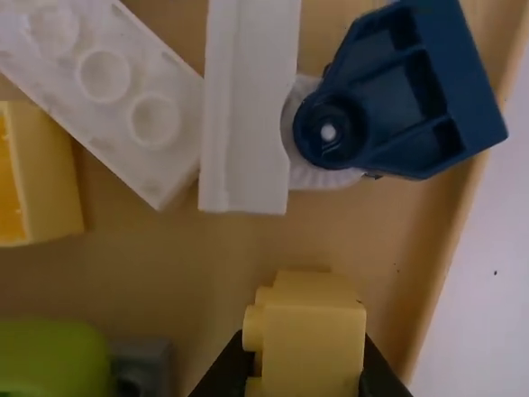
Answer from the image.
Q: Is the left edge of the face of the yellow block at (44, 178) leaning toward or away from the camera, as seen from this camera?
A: toward
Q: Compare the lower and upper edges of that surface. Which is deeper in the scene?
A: upper
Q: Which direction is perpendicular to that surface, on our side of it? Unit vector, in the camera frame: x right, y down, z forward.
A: [0.99, -0.09, -0.13]
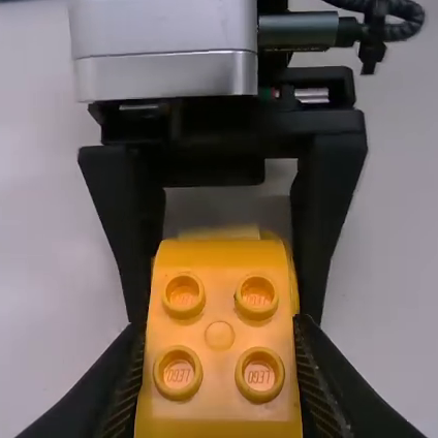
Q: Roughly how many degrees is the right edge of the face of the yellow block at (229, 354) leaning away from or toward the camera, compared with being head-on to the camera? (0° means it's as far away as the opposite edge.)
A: away by 1°
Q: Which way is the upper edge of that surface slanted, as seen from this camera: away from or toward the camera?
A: away
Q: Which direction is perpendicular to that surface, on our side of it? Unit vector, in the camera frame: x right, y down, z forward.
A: [-0.01, -0.57, -0.82]
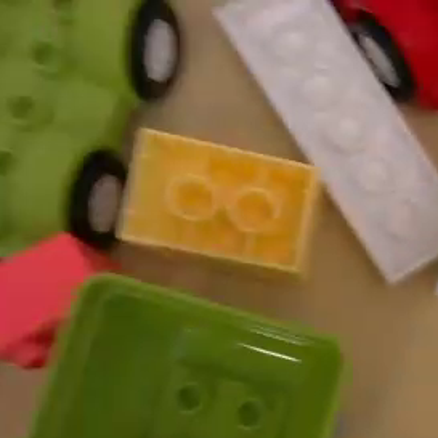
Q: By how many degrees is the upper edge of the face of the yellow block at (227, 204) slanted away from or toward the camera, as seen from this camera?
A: away by 22°
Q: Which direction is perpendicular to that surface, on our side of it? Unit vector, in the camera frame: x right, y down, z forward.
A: [-0.20, -0.35, -0.91]
